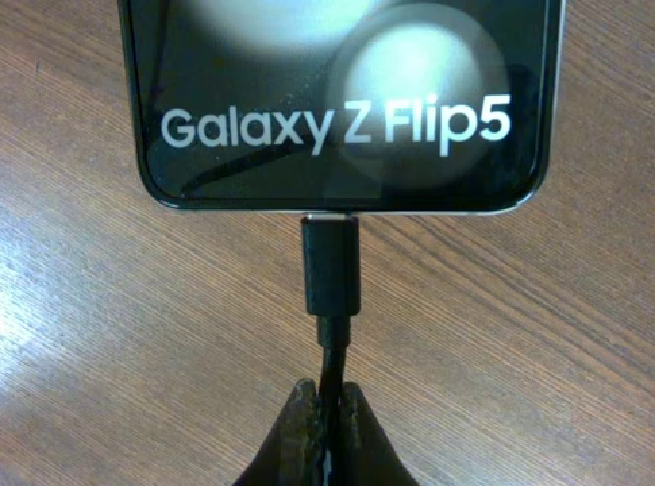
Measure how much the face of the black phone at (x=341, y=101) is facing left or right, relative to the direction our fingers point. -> left by 8 degrees
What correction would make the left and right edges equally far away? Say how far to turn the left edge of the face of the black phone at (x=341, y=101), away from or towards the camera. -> turn it towards the camera by 7 degrees
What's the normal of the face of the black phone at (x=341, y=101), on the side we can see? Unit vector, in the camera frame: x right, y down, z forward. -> (-0.16, 0.23, -0.96)
